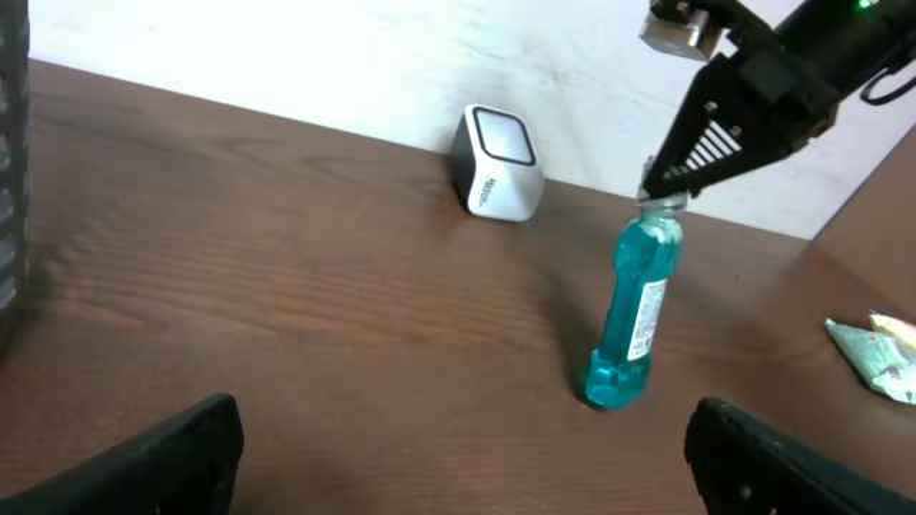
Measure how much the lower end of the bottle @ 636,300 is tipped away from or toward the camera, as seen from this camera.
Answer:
Away by 18°.
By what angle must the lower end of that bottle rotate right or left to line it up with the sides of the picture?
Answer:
Turn it right by 14°.
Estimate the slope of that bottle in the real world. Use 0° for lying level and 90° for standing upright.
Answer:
66°.
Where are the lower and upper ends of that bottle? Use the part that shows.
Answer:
609,410 and 663,189
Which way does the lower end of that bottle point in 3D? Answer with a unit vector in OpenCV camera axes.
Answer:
[-0.12, 0.96, 0.27]
